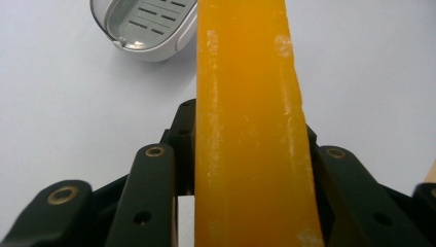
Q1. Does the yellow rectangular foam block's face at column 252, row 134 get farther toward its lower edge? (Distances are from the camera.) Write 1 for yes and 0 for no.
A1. 0

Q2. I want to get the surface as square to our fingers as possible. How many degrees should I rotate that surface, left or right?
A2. turn it 1° left

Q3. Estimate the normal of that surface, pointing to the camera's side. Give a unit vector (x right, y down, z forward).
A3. (0.01, -0.31, -0.95)

